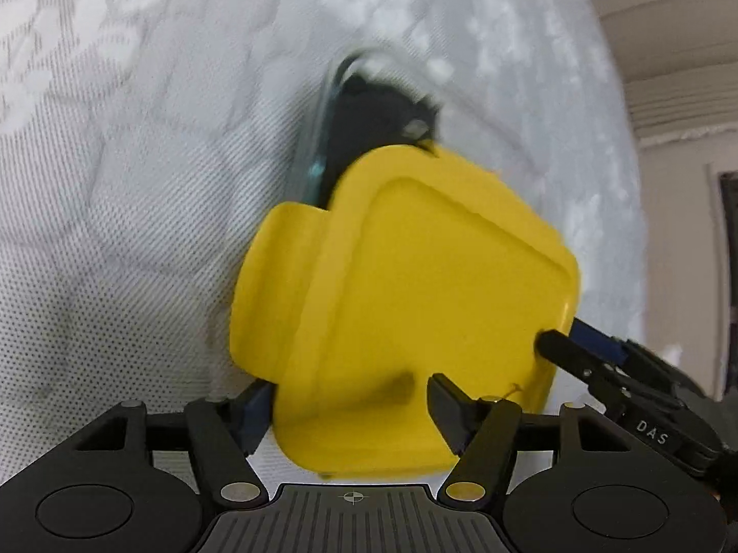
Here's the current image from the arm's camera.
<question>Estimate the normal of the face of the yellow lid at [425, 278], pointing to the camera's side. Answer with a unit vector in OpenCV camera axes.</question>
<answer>x=0.51, y=0.25, z=-0.83</answer>
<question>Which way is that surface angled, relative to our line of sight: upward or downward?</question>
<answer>downward</answer>
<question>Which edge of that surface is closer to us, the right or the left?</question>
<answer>the left edge</answer>
